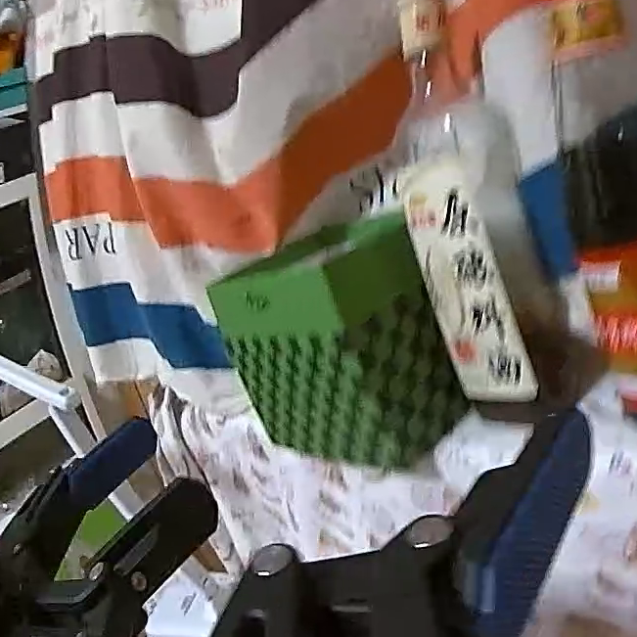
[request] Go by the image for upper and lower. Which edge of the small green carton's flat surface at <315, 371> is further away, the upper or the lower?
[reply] the lower edge
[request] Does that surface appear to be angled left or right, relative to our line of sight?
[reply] left
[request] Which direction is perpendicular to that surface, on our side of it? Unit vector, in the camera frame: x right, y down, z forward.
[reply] (-0.73, 0.43, -0.53)
